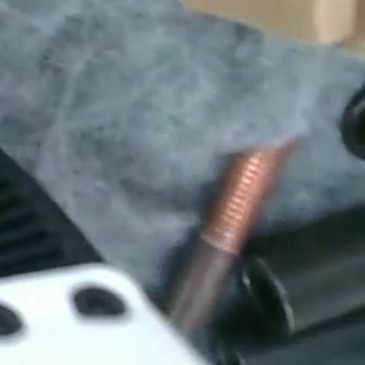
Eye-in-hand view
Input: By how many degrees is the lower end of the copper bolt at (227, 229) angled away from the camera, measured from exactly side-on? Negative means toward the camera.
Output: 7
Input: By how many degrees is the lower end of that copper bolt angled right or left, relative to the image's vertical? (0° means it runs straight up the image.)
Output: left by 26 degrees
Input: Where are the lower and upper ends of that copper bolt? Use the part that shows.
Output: (178, 330) and (275, 130)
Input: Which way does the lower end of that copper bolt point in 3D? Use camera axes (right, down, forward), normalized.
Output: x=-0.44, y=0.89, z=0.09
